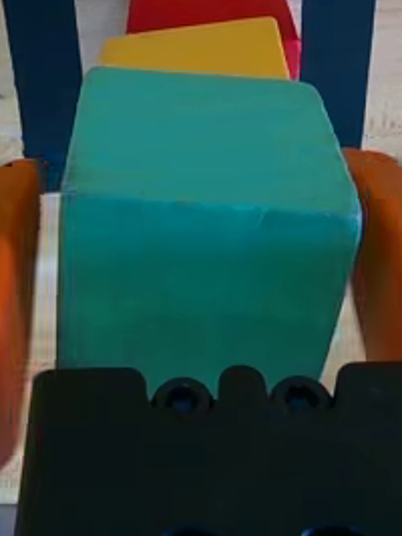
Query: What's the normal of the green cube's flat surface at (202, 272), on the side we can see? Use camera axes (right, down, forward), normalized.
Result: (0.06, 0.60, -0.80)
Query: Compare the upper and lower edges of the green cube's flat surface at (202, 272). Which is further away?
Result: Lower.
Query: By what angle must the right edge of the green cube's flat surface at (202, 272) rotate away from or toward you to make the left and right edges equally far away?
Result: Turn it 4° toward me.
